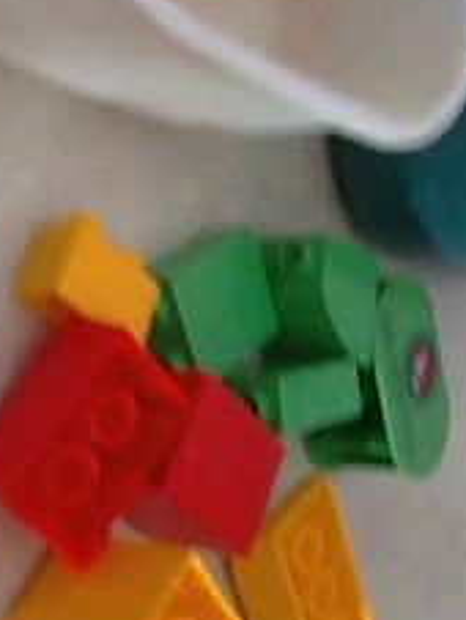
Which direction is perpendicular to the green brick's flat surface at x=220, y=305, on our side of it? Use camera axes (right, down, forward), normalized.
(0.79, -0.05, -0.62)

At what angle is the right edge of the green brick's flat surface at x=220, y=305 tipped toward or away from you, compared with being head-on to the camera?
away from me by 51°

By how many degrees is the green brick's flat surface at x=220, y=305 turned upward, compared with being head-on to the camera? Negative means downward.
5

